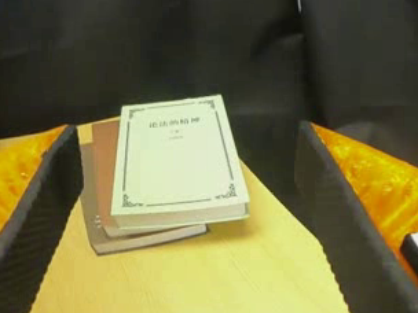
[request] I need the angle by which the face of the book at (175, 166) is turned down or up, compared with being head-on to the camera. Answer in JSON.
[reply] {"direction": "up", "degrees": 44}
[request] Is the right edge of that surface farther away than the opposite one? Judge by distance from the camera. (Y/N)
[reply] N
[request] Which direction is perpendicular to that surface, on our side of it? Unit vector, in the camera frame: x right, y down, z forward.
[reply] [-0.20, -0.69, -0.69]
